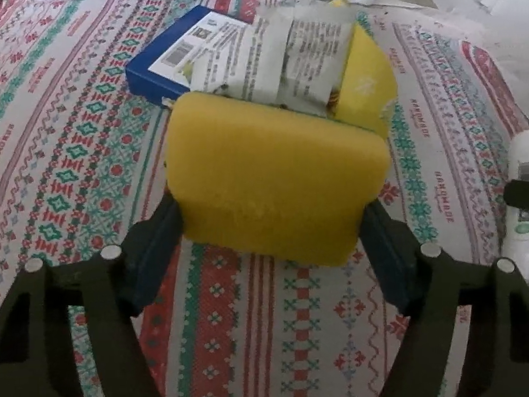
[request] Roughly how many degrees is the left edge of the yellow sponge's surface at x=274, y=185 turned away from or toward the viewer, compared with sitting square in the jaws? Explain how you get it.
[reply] Normal (right, down, forward): x=-0.08, y=0.55, z=-0.83
Line between the fingertips: x=1.00, y=0.01, z=-0.01
Result: away from the viewer by 4°
